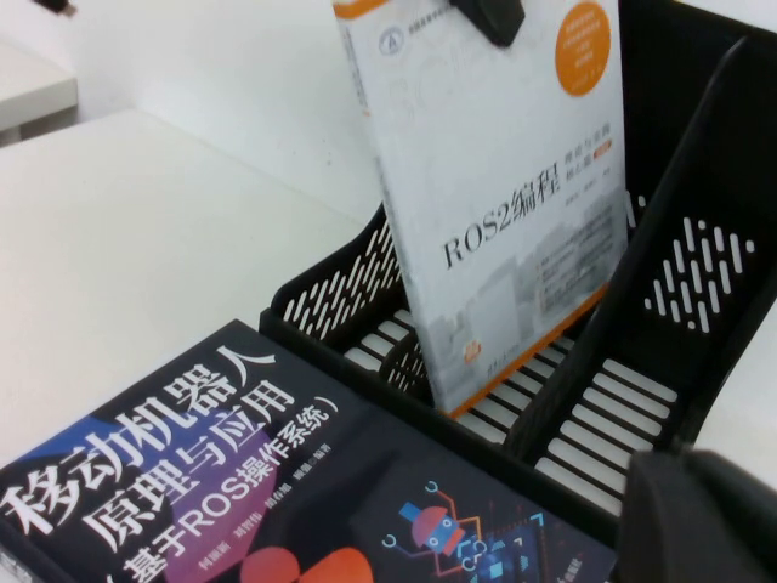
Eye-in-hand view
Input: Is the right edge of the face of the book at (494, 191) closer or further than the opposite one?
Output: further
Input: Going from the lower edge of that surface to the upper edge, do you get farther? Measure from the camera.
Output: no
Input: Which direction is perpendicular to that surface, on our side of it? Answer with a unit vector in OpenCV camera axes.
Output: x=0.70, y=0.29, z=-0.65
